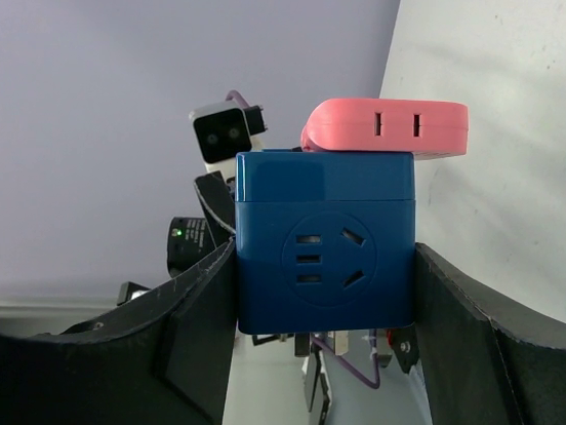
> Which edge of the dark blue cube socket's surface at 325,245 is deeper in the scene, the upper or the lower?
lower
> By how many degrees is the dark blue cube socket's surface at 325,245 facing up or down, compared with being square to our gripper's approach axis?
up by 45 degrees
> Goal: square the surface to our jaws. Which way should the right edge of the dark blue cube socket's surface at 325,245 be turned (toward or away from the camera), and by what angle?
turn it toward the camera by 6 degrees
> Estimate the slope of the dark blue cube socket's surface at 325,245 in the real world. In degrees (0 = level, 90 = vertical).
82 degrees
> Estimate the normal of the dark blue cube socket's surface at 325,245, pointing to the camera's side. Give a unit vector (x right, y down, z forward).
(-0.01, 0.12, -0.99)
